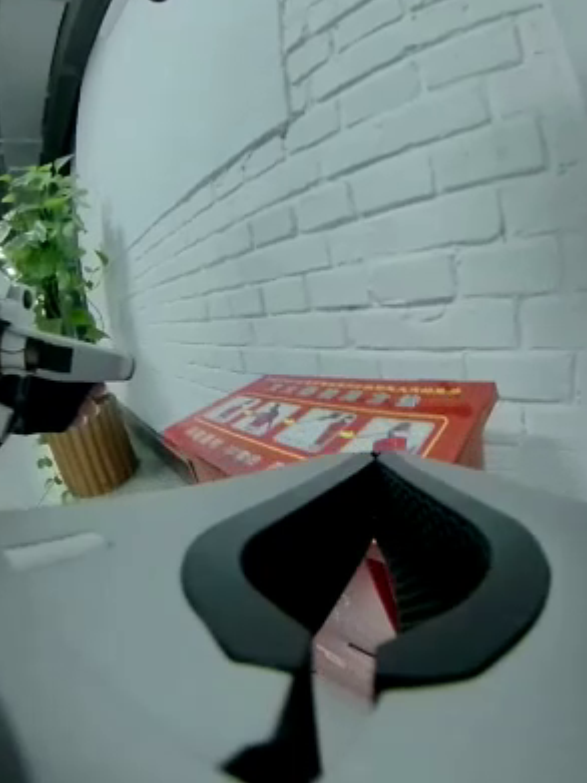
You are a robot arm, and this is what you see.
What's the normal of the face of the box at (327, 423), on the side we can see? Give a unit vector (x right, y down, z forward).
x=-0.31, y=-0.89, z=-0.34
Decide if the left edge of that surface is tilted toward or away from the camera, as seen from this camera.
Away.
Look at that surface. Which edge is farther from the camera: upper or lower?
Upper.
